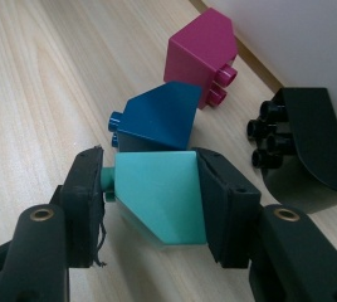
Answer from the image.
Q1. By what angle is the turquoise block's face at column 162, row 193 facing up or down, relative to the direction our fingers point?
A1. up by 39 degrees

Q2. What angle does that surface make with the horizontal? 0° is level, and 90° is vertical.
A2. 7 degrees

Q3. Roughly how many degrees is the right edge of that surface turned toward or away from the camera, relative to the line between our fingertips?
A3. away by 3 degrees

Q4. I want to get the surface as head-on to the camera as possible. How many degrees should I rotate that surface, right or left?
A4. turn it left by 12 degrees

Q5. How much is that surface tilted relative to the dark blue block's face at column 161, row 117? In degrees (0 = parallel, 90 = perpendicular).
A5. 7 degrees

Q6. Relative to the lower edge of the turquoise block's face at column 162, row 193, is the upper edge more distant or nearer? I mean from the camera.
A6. more distant

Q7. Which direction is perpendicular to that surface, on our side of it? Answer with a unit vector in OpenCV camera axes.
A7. (0.21, -0.36, -0.91)

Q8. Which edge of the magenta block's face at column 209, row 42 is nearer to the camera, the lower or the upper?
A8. lower

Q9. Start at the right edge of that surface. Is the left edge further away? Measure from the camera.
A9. no

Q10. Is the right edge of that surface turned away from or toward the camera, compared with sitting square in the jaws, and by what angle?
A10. toward by 3 degrees

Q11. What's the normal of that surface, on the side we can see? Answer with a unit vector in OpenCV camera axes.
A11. (0.11, -0.41, -0.90)

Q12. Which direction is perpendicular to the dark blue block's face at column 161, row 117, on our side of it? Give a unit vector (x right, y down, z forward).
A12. (0.11, -0.42, -0.90)

